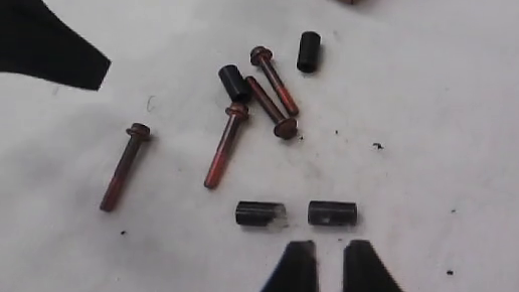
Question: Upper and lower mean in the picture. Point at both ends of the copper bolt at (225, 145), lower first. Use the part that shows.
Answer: (209, 188) and (241, 103)

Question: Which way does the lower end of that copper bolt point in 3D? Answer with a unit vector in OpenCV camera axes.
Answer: x=-0.32, y=0.91, z=-0.27

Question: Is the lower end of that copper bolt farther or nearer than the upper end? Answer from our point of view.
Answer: Nearer.

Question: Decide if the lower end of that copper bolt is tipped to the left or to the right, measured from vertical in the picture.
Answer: To the left.

